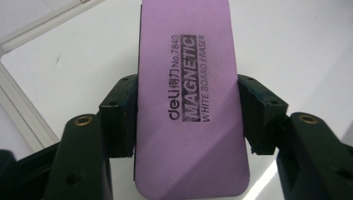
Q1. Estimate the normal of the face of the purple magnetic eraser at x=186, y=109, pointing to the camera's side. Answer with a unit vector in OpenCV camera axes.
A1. x=0.04, y=-0.24, z=-0.97

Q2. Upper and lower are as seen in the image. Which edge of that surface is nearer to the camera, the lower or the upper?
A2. The lower edge.

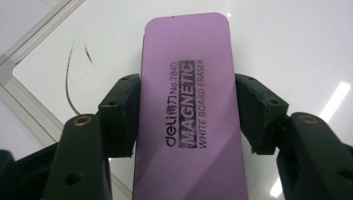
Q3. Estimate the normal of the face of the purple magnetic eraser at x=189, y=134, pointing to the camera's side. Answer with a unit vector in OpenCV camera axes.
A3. x=-0.13, y=-0.35, z=-0.93

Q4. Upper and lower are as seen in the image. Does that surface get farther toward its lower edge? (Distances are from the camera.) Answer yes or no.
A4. No.

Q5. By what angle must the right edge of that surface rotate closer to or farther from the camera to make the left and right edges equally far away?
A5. Turn it 3 degrees farther from the camera.

